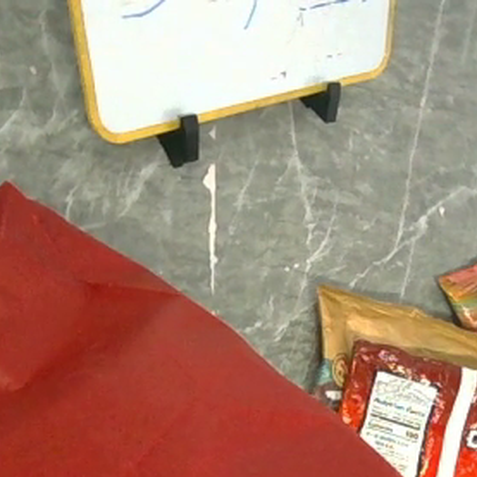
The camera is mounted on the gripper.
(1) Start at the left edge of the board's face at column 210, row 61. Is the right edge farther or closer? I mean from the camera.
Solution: Farther.
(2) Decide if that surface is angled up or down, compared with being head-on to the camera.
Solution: Down.
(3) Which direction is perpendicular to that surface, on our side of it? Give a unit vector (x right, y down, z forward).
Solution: [0.66, 0.29, -0.69]
